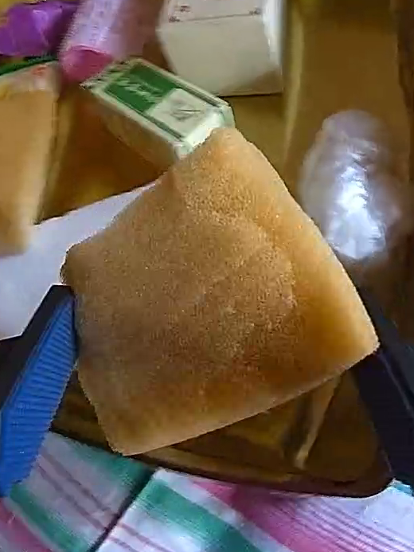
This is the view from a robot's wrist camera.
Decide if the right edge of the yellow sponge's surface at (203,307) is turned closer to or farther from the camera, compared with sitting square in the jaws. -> Closer.
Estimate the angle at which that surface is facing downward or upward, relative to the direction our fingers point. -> Up by 28 deg.
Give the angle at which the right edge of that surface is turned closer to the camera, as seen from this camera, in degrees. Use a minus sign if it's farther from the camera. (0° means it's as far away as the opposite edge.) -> 25
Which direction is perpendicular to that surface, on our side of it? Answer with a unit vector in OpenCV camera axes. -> x=-0.41, y=0.00, z=-0.91
